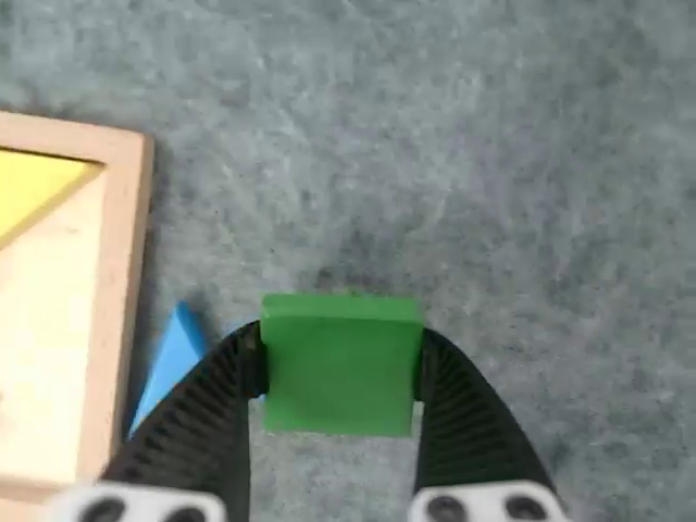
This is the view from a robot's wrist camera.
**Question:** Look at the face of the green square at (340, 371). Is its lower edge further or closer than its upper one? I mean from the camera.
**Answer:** Further

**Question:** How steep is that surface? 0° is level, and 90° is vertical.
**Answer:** 16°

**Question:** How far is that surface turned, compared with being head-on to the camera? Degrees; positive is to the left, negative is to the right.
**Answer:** 4

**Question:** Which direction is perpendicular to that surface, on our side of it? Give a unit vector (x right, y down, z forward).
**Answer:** (-0.04, 0.37, -0.93)

